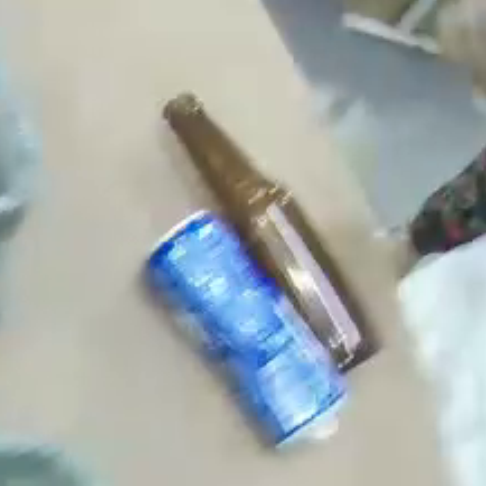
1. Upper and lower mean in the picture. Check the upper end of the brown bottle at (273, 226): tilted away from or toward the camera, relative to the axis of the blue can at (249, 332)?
Away
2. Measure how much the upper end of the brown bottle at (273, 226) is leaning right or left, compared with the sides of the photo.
Left by 37 degrees
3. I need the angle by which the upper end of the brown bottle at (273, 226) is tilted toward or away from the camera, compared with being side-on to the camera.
Away by 17 degrees
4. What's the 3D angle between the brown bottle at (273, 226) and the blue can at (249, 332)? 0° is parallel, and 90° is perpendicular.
14 degrees
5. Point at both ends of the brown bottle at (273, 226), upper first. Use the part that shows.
(170, 102) and (366, 359)
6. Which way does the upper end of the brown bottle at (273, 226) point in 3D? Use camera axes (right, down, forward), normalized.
(-0.58, -0.76, 0.29)
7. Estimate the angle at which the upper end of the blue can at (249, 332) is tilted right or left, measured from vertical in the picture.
Left by 37 degrees
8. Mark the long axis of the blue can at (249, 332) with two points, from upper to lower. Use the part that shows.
(169, 232) and (322, 438)
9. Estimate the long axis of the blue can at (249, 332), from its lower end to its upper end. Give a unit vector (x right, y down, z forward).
(-0.63, -0.77, 0.06)
